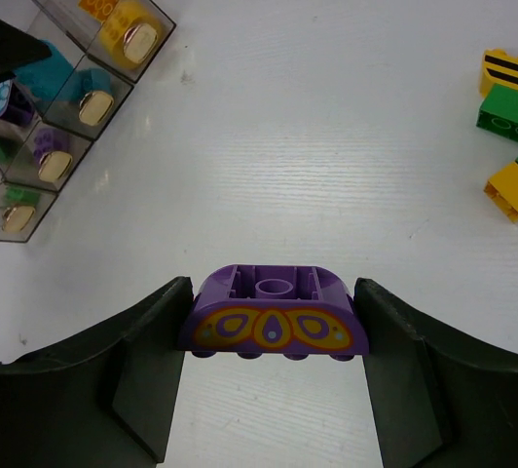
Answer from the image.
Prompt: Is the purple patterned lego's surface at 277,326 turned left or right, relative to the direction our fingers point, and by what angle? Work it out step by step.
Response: Normal (right, down, forward): [-0.04, 0.23, -0.97]
Fingers: [0.03, -0.76, 0.65]
Result: Right by 1 degree.

